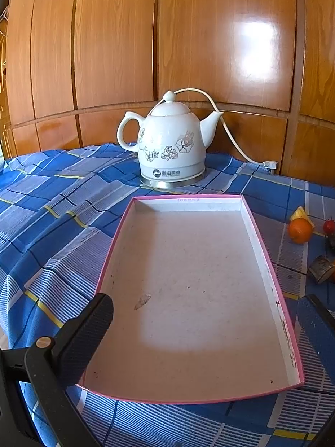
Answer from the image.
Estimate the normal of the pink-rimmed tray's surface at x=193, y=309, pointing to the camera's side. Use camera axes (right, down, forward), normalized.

(-0.08, -0.81, -0.59)

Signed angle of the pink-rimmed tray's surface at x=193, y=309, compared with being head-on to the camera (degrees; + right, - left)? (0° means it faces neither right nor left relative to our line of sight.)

-1

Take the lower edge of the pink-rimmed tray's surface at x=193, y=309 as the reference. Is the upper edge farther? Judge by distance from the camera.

Yes.

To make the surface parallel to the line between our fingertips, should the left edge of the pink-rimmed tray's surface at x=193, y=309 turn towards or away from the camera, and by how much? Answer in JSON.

{"turn": "away", "degrees": 1}

